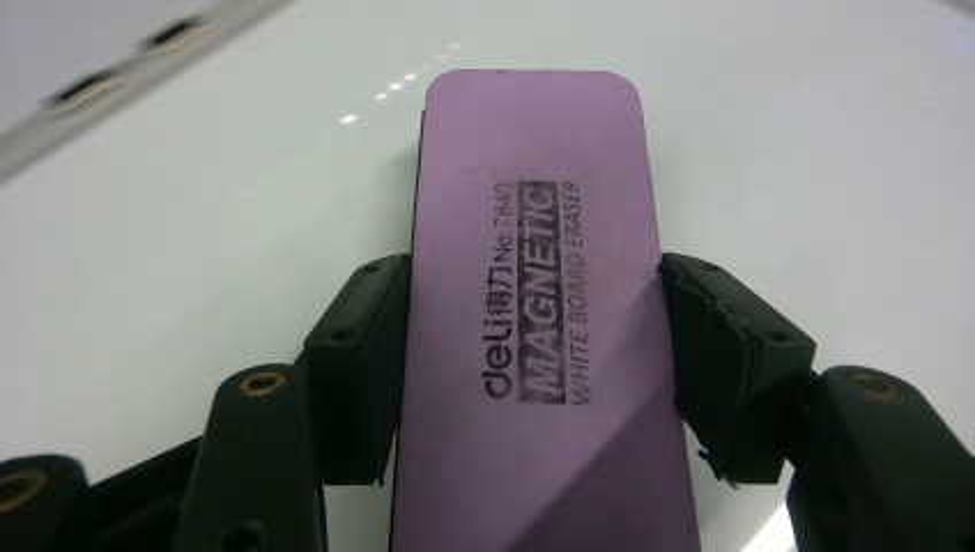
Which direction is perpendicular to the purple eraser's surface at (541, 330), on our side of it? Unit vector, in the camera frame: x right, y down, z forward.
(0.03, -0.37, -0.93)
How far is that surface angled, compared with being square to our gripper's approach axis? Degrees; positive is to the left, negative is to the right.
-2
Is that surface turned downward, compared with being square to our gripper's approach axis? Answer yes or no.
No
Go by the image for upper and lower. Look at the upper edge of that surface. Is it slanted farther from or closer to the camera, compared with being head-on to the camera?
Farther from the camera
